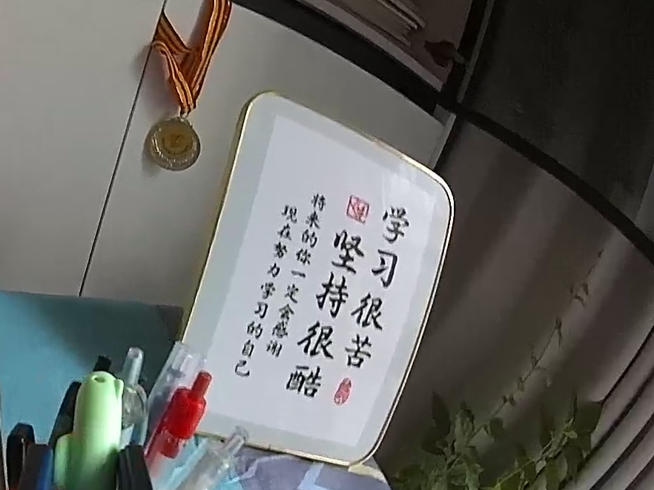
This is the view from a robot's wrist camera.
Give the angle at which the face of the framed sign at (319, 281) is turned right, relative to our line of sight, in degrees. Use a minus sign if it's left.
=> 28
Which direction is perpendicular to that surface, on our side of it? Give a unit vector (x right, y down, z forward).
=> (0.48, 0.03, -0.88)
